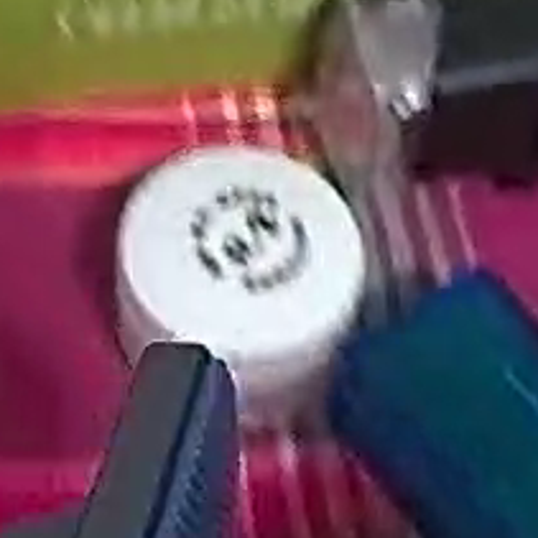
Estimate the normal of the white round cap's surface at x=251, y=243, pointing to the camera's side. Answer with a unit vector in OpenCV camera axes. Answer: [0.09, -0.52, -0.85]
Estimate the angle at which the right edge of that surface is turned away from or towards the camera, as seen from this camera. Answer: 5 degrees away
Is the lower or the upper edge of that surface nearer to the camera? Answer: lower
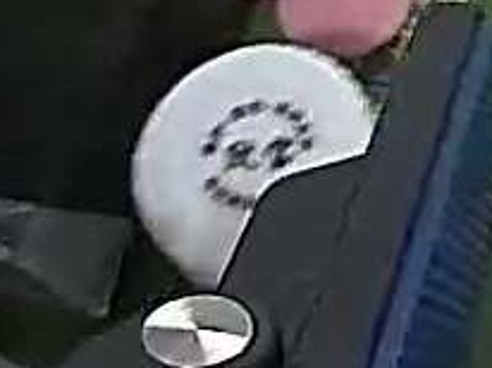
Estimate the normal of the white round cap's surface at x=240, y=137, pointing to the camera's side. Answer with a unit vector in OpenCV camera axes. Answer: [-0.41, -0.44, -0.80]
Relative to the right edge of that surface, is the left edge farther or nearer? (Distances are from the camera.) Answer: farther
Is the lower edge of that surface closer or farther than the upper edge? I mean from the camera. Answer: closer
